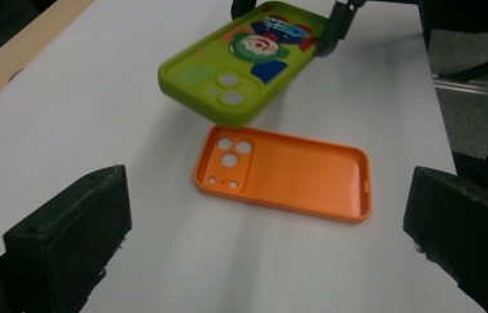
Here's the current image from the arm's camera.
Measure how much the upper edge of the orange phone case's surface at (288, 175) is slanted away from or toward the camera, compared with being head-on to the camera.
31 deg away
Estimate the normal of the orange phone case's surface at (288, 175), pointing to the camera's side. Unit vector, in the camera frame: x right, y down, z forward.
(0.02, -0.57, -0.82)
